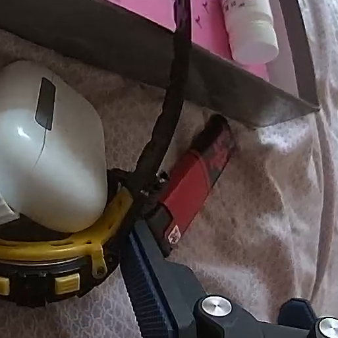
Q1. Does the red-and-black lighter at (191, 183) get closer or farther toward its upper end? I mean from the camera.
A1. Farther.

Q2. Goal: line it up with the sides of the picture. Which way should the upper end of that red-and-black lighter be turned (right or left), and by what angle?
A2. Turn it 30° left.

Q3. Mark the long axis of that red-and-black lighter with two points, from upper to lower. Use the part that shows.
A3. (226, 119) and (152, 246)

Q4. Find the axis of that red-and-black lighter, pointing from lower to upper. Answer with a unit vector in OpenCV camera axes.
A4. [0.43, -0.64, 0.63]

